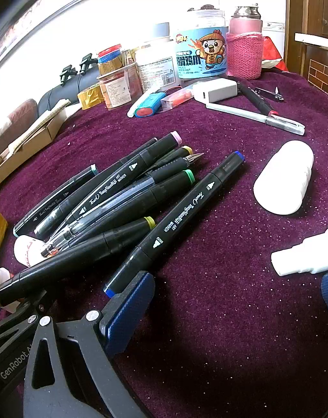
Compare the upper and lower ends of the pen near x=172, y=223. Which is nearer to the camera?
the lower end
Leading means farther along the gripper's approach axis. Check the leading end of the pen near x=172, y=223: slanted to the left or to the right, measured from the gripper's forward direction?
to the right
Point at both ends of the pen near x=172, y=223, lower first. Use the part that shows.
x=108, y=296 and x=241, y=154
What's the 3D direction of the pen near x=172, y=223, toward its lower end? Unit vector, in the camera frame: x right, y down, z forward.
[-0.69, 0.67, -0.26]
